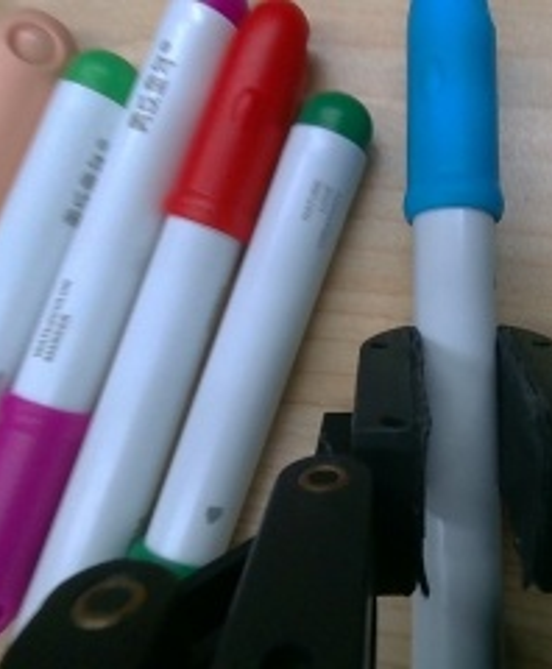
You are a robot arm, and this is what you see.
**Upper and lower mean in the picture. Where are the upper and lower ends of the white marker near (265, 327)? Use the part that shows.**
(352, 98) and (174, 569)

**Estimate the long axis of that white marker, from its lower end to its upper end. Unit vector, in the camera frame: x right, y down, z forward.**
x=0.35, y=-0.94, z=-0.01

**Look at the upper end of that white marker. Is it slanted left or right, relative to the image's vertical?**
right

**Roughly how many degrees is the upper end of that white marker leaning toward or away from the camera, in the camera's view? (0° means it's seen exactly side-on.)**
1° toward

